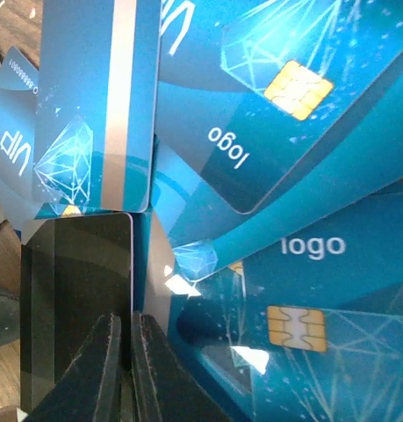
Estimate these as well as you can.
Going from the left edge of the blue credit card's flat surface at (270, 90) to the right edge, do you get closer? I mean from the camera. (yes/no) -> Yes
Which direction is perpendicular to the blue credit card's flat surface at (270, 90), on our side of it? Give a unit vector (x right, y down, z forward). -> (-0.47, -0.01, -0.88)
